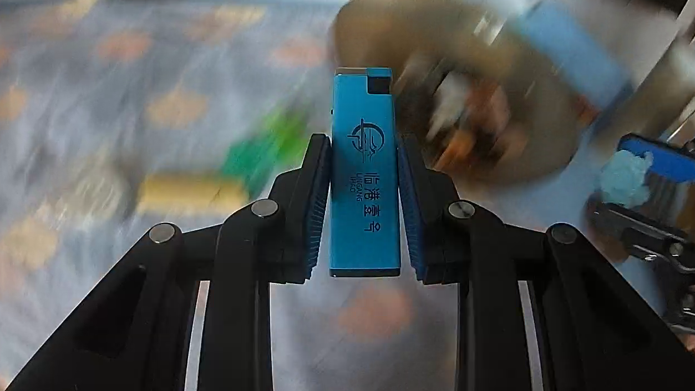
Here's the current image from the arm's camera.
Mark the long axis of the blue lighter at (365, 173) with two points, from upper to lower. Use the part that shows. (366, 67) and (365, 278)
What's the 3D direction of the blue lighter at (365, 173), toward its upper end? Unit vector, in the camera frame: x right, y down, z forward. x=0.03, y=-0.95, z=0.30
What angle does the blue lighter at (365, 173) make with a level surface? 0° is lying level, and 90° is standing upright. 9 deg.
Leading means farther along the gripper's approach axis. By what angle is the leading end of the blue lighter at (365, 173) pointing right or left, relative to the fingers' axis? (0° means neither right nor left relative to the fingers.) Right by 1 deg.
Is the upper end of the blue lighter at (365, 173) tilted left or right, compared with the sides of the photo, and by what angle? 0 deg.
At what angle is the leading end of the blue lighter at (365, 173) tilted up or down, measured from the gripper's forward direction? Up by 34 deg.
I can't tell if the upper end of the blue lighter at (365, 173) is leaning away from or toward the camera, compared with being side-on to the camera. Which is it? Away from the camera.
